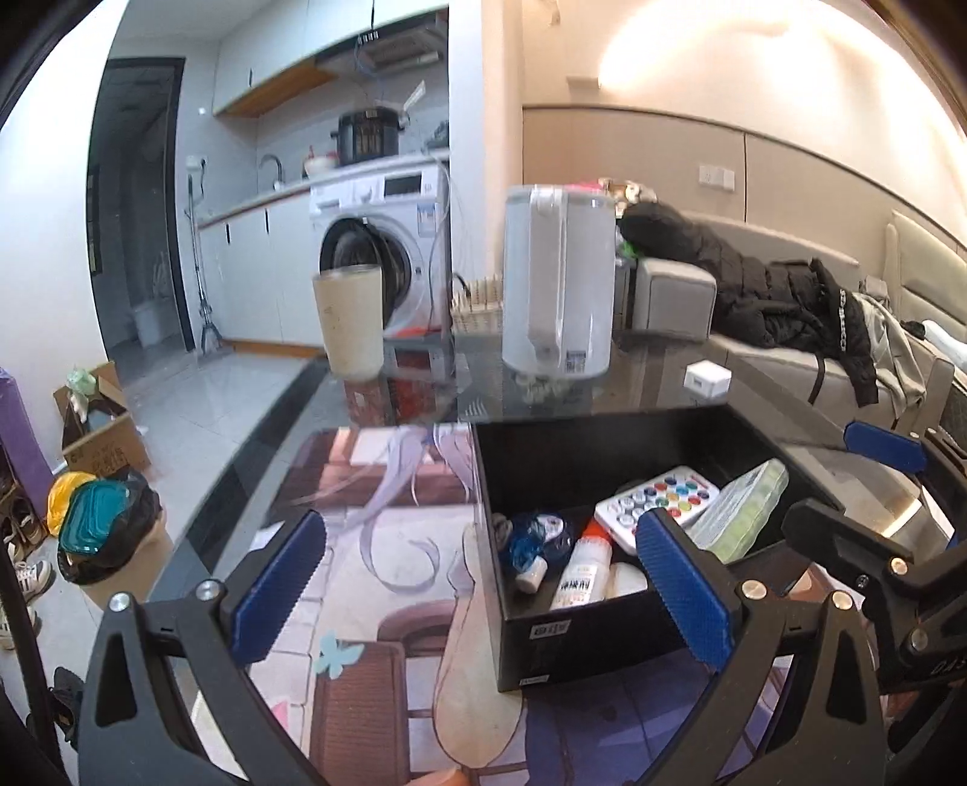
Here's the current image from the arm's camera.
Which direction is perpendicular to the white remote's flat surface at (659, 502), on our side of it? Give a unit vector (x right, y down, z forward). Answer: [-0.01, -0.89, -0.45]
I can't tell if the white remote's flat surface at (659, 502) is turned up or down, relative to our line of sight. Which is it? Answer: Up
